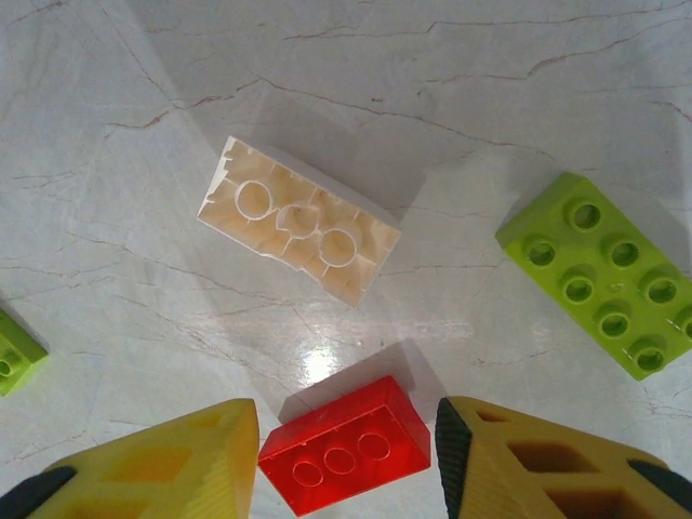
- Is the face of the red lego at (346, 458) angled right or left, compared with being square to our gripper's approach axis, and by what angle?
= Left by 11 deg
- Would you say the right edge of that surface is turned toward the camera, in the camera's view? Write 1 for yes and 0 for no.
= 1
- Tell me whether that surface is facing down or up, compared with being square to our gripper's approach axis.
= Up
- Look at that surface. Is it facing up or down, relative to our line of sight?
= Down
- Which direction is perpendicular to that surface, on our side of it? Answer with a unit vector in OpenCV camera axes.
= (-0.18, 0.29, -0.94)
